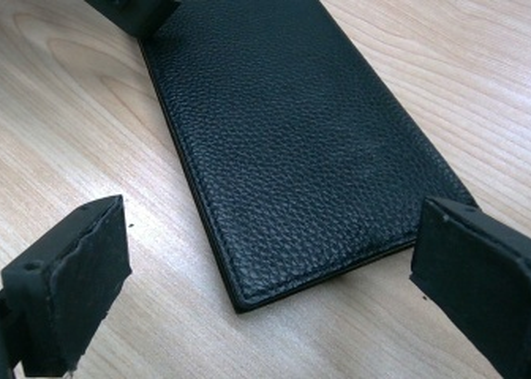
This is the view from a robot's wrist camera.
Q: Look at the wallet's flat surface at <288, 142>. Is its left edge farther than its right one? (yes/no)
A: No
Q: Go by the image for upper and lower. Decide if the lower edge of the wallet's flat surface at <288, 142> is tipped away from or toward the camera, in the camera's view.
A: Toward the camera
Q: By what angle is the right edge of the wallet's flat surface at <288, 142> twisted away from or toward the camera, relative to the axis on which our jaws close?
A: Away from the camera by 2°
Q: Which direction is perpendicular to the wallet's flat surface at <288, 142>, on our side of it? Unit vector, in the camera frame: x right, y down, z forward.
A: x=0.10, y=-0.47, z=-0.88
